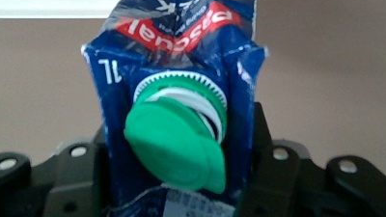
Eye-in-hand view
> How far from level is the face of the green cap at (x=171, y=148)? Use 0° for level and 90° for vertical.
11°.
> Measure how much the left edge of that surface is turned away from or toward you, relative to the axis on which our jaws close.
Away from me by 17°.
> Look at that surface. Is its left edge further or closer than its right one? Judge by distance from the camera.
Further.
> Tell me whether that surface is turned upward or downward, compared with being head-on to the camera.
Downward.
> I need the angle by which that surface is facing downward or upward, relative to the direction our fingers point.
Downward by 11°.
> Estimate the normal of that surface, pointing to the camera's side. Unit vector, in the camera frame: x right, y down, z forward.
(-0.33, 0.56, -0.76)
